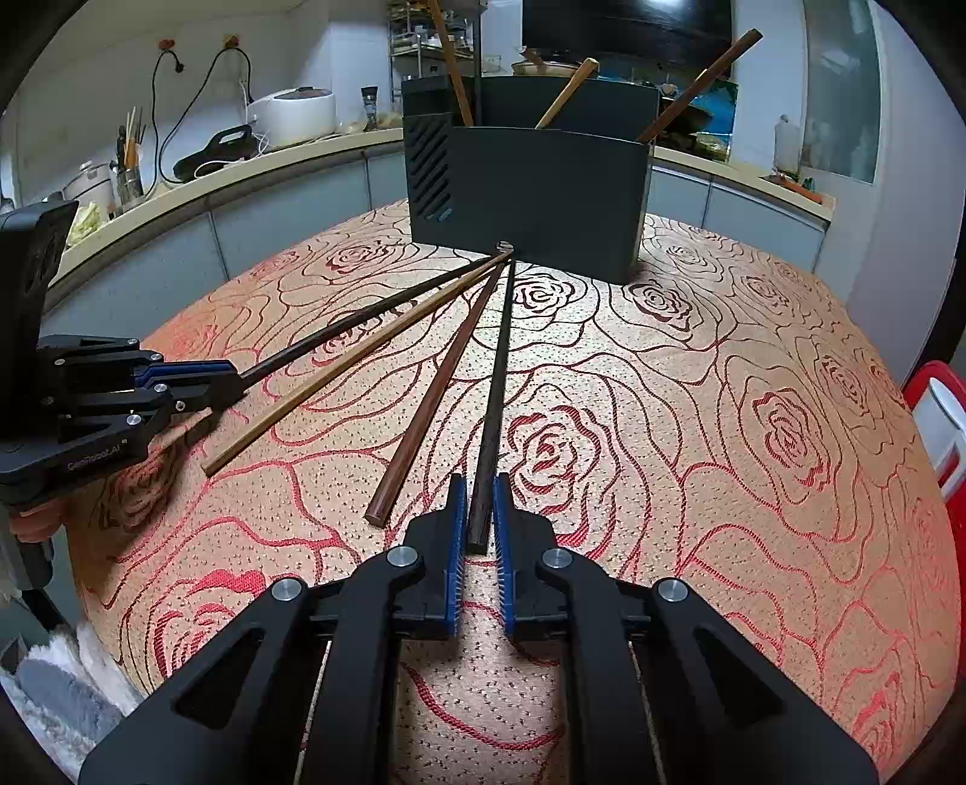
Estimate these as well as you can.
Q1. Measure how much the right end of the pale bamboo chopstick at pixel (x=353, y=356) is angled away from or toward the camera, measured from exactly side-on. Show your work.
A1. Ends: right (x=515, y=253); left (x=205, y=473)
Axis, left to right (right, down, forward): x=0.56, y=-0.56, z=0.61
Result: 34 degrees away.

